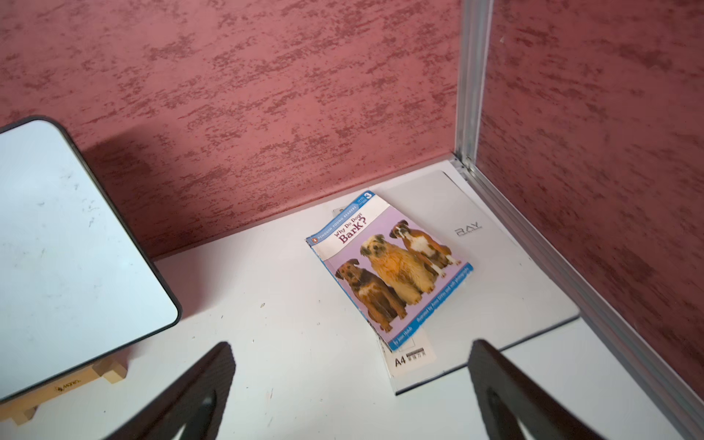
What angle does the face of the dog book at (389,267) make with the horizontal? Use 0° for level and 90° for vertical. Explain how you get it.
Normal (right, down, forward): (-0.29, -0.61, -0.74)
Up: (-0.24, -0.66, -0.71)
Result: 4 deg
